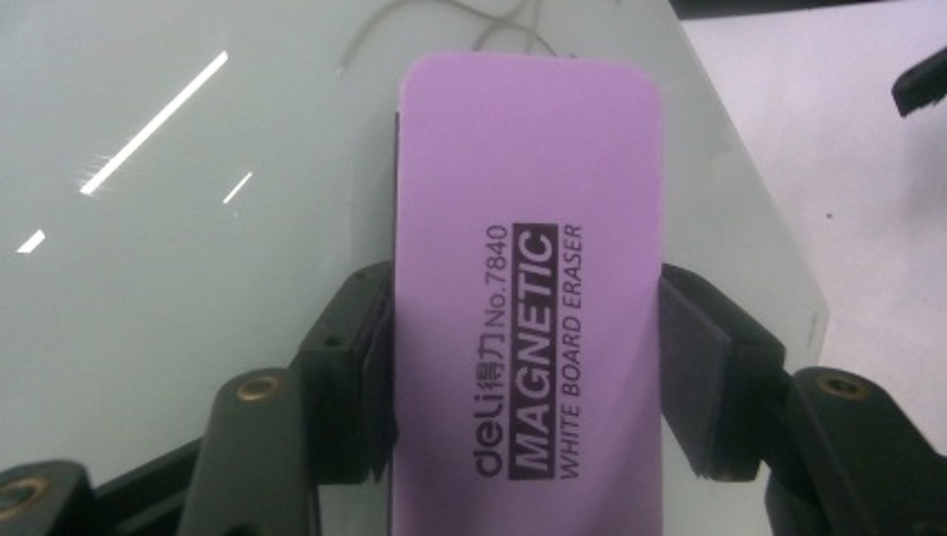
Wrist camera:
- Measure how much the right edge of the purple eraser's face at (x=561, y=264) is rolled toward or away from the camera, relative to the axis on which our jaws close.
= away by 4 deg
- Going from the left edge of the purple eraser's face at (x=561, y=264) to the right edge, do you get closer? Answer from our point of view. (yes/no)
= no
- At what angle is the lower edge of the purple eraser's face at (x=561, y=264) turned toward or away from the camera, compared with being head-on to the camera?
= toward by 6 deg
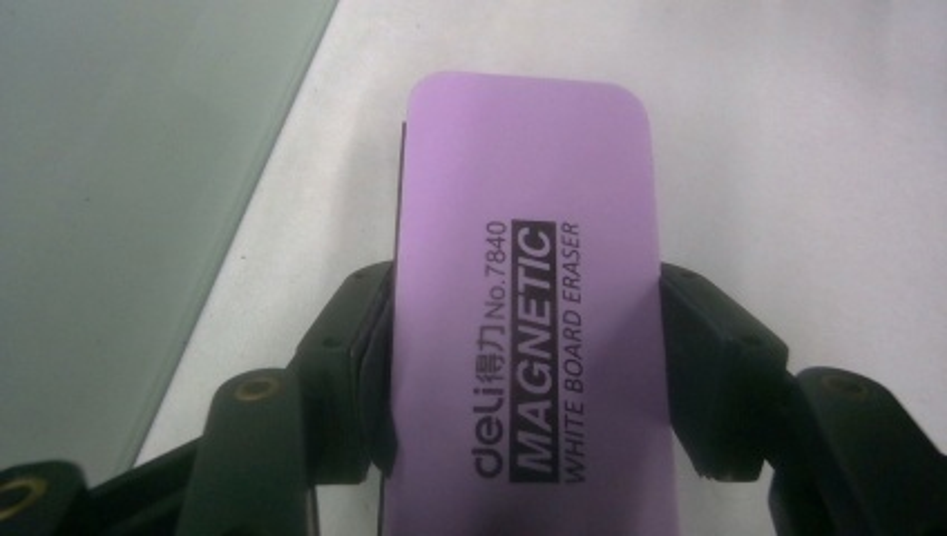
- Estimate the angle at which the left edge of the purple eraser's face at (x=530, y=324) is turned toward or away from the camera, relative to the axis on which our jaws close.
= toward by 5 deg
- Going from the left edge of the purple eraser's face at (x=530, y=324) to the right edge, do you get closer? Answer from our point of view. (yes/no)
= no
